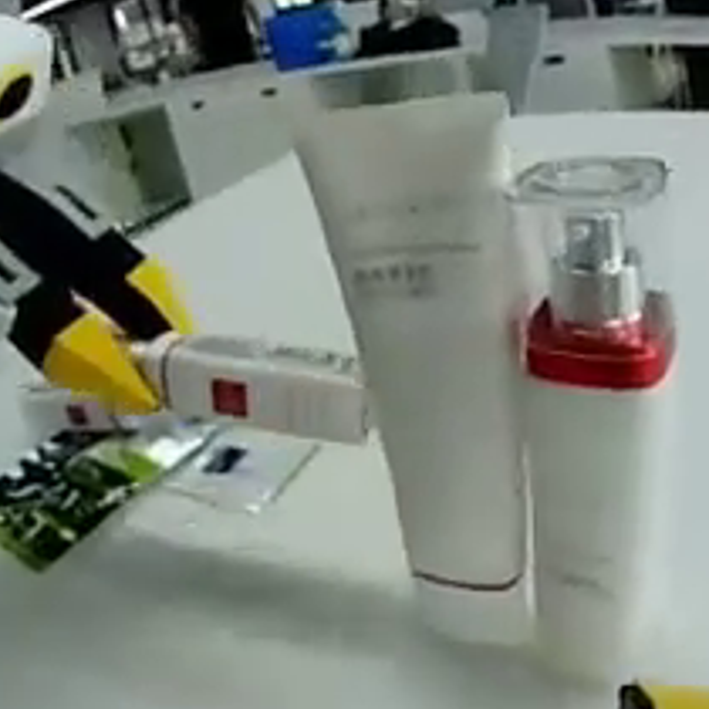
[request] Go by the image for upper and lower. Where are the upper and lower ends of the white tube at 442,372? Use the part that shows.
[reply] 395,98 and 472,649
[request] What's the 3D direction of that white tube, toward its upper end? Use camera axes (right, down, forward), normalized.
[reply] (-0.18, -0.90, -0.39)
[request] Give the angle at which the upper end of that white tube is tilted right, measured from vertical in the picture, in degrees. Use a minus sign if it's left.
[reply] -8
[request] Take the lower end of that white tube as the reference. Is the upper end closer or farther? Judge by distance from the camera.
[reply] Closer
